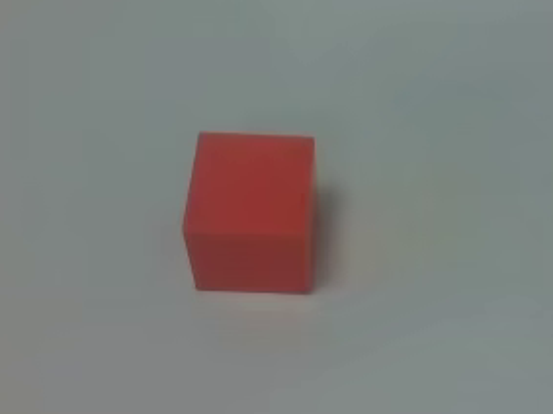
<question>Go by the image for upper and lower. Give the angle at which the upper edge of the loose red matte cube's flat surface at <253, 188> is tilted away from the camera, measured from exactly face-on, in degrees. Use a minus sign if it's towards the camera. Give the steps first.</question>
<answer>Normal (right, down, forward): x=-0.06, y=-0.50, z=-0.86
Result: 31</answer>
